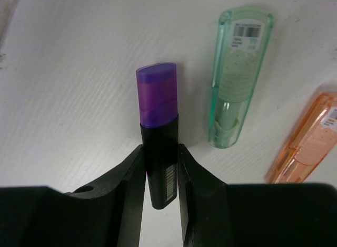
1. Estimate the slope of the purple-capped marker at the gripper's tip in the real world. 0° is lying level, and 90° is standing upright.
1 degree
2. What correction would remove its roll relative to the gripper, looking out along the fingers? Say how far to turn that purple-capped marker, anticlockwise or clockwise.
turn it 1 degree clockwise
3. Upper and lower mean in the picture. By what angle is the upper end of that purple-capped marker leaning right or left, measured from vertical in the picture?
4 degrees left
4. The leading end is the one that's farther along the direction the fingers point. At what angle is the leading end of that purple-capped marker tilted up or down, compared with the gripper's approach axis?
69 degrees up
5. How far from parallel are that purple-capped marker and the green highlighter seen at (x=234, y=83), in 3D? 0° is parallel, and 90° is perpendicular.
4 degrees
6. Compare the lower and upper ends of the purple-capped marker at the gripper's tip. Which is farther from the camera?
lower
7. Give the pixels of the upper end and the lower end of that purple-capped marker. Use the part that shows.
(x=154, y=63) and (x=164, y=208)
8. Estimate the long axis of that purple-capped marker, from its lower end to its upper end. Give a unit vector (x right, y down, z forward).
[-0.03, -0.87, -0.48]
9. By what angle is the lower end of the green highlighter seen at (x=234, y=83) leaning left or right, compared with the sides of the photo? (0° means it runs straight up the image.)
11 degrees left
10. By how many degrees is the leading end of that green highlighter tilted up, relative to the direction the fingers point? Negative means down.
70
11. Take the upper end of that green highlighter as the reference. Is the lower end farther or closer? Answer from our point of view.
farther
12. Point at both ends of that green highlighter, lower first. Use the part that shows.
(x=222, y=148) and (x=248, y=7)
